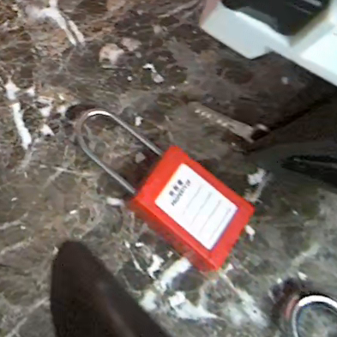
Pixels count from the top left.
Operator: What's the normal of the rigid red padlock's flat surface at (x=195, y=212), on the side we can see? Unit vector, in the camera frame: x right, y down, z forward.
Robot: [0.32, -0.22, -0.92]
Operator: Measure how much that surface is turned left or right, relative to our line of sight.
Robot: Right by 21°.
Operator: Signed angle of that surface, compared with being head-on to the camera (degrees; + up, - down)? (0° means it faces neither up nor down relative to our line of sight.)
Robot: 10
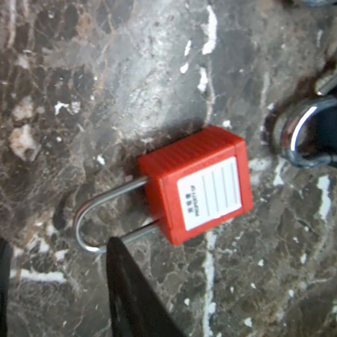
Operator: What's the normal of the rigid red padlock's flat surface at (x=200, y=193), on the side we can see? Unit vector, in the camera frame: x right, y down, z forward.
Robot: [0.52, 0.41, -0.75]
